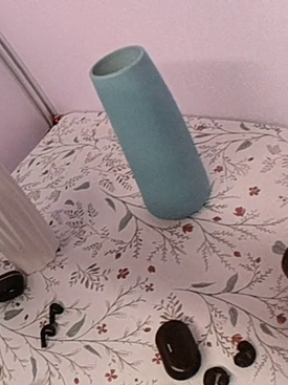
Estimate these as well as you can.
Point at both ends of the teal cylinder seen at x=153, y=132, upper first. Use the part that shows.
x=112, y=52 and x=186, y=216
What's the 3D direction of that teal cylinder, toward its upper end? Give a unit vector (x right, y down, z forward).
x=-0.34, y=-0.73, z=-0.59
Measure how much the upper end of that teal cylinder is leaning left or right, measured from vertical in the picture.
Left by 24 deg
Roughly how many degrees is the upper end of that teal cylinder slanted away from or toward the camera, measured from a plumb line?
Away from the camera by 4 deg
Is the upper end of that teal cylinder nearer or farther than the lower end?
Nearer
